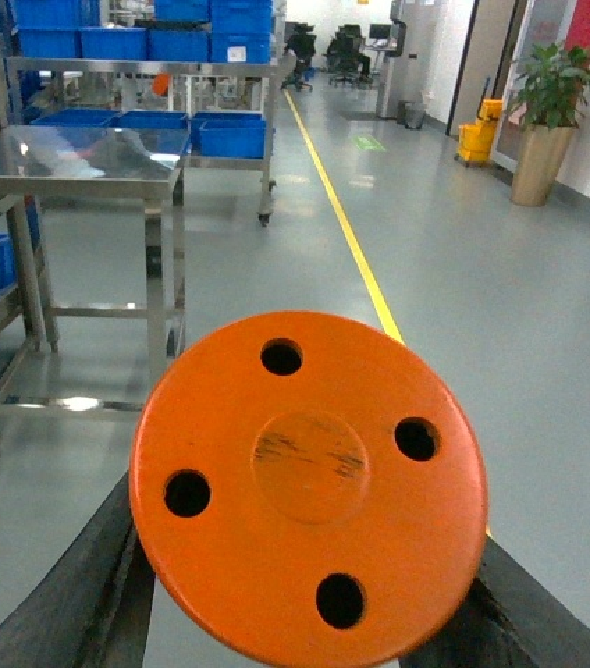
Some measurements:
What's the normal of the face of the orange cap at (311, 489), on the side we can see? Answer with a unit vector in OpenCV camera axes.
(0.14, -0.26, -0.96)

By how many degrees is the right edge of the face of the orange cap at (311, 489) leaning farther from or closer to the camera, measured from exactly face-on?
9 deg farther

